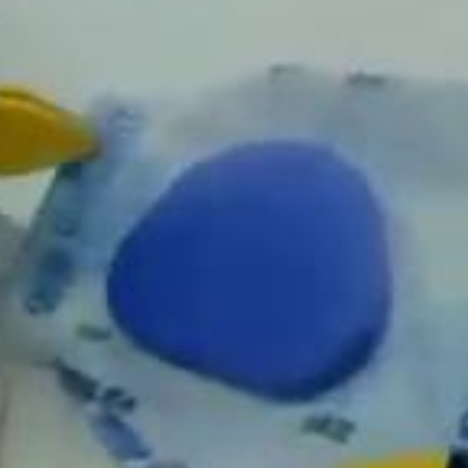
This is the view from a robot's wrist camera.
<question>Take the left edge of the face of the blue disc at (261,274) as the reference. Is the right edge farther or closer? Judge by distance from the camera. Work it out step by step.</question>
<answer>Normal (right, down, forward): (-0.64, -0.45, -0.62)
Result: Closer.</answer>
